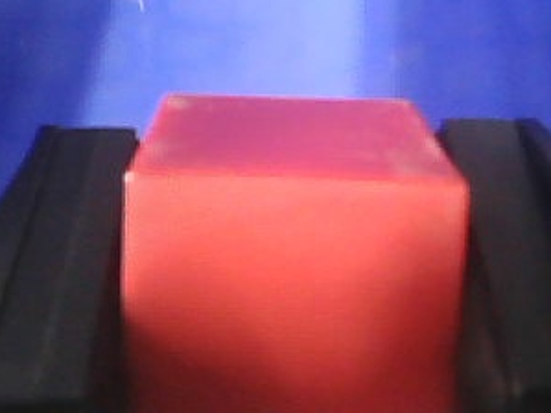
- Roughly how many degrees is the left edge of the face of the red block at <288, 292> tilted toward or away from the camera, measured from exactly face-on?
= 3° toward the camera
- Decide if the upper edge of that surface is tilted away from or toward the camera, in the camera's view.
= Toward the camera
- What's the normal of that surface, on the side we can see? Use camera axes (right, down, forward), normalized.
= (0.03, 0.33, -0.94)
